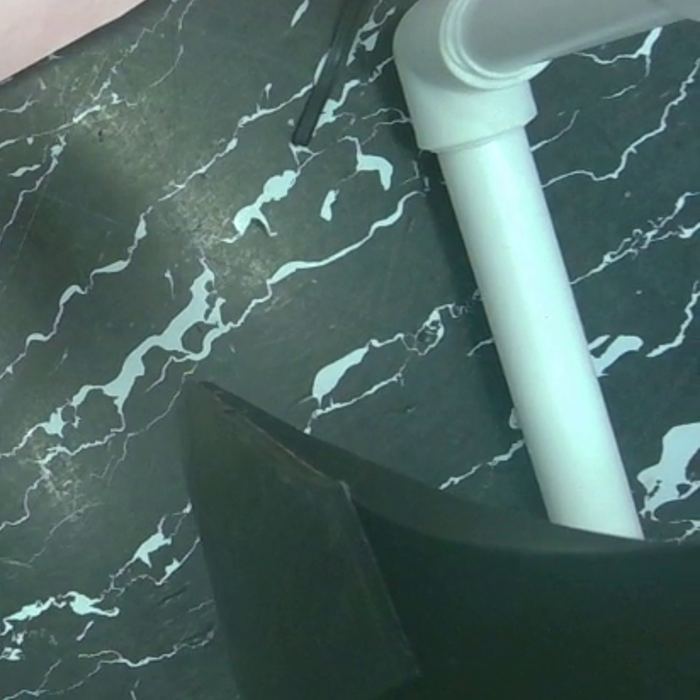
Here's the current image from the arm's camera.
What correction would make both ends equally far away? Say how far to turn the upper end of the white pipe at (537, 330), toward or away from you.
turn it away from me by 23°

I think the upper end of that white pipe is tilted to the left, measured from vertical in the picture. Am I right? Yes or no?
yes

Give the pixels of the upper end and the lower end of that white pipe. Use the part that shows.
(478, 140) and (602, 539)

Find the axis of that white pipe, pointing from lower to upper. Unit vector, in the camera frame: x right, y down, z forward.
x=-0.27, y=-0.89, z=-0.36

